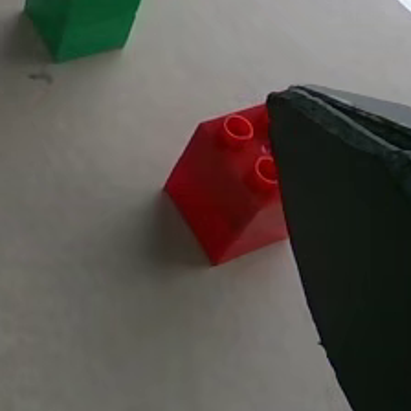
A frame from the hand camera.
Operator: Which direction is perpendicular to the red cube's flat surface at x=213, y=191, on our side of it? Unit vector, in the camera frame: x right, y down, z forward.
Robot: [-0.76, 0.28, -0.59]
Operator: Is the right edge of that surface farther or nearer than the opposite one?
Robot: nearer
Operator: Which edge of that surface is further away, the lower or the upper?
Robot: lower
